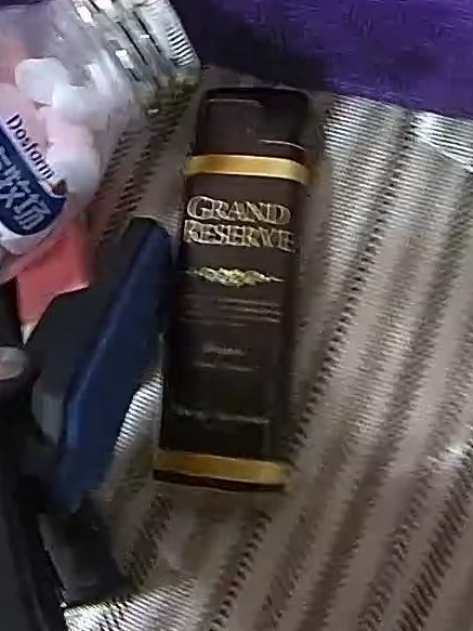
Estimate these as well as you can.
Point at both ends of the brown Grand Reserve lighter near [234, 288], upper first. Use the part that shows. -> [252, 86] and [222, 488]
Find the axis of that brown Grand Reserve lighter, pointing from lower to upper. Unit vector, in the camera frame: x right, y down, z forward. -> (0.08, -0.98, 0.17)
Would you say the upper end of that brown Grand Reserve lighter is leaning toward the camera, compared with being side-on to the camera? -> No
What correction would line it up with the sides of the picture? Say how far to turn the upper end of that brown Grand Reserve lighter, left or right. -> Turn it left by 4 degrees
